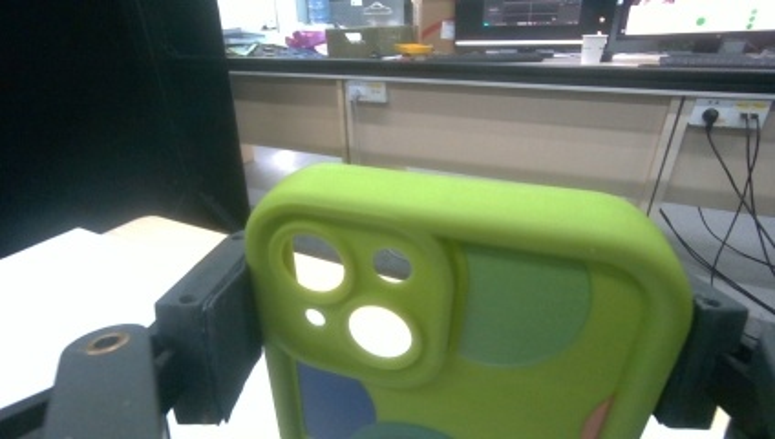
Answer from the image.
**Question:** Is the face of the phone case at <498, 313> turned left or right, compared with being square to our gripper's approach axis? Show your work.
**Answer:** Normal (right, down, forward): [-0.25, 0.37, -0.90]
Fingers: [-0.01, -0.31, 0.95]
Result: left

